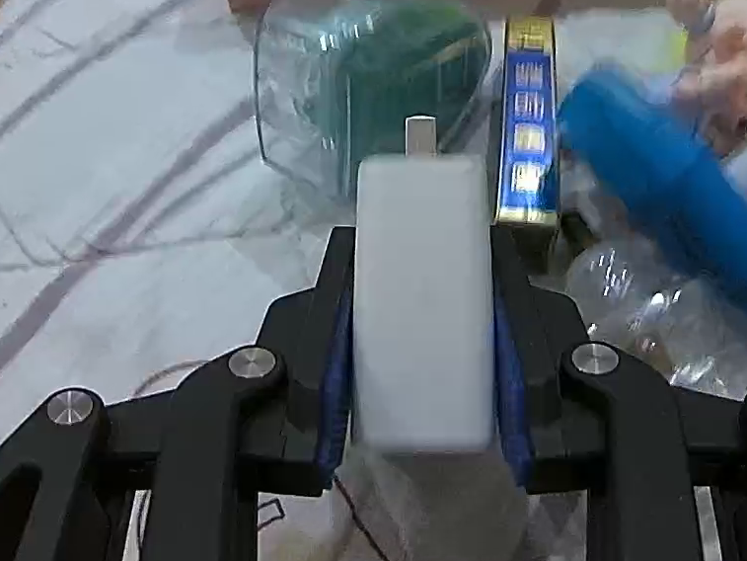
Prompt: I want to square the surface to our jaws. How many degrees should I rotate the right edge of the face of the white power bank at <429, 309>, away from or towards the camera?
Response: turn it 3 degrees away from the camera

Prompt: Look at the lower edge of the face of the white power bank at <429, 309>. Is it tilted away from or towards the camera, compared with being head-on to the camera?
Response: towards the camera

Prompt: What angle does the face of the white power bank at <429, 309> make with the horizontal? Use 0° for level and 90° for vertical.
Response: 8 degrees

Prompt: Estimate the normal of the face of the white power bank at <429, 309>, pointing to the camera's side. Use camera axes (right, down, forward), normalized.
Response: x=-0.09, y=-0.36, z=-0.93

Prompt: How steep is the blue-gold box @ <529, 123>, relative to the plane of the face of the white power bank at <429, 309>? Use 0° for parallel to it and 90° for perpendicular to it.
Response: 9 degrees

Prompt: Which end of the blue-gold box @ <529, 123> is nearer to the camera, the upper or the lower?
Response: the lower end

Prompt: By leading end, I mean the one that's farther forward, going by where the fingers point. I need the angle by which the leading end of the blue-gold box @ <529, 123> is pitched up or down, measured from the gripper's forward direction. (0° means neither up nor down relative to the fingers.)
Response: 27 degrees up

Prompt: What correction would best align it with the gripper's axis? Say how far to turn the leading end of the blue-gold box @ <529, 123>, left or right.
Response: turn it 10 degrees left

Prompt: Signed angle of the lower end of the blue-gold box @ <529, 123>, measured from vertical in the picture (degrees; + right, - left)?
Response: -1

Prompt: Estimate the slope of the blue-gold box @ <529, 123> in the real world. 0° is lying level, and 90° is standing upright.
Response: 0 degrees

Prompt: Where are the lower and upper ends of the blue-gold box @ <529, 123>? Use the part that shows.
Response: <526, 229> and <529, 17>

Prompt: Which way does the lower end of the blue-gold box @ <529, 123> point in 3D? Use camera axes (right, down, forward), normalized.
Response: x=-0.18, y=0.86, z=-0.48

